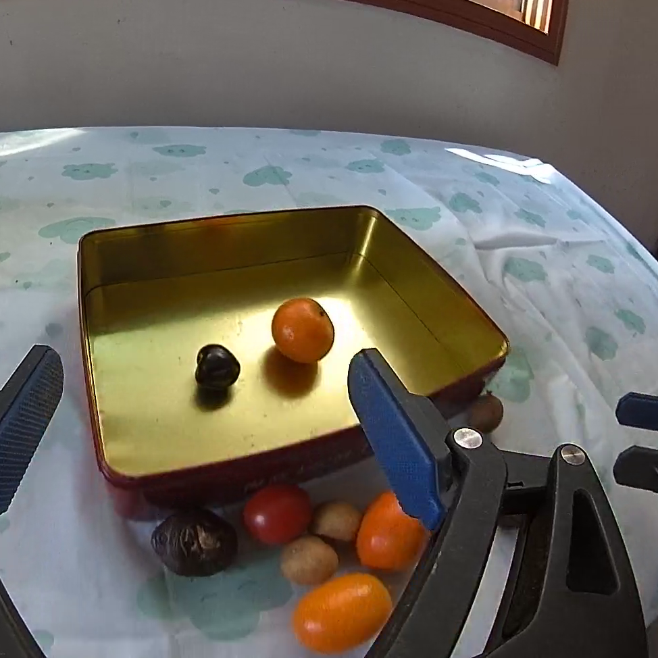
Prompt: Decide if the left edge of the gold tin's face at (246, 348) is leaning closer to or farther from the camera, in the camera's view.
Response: closer

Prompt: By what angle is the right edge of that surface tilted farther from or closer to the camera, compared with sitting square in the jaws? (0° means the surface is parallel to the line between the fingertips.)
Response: 3 degrees farther

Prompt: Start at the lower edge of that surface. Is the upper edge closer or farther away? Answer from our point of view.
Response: farther away

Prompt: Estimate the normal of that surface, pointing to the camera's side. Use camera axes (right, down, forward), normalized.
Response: x=0.25, y=-0.69, z=-0.68

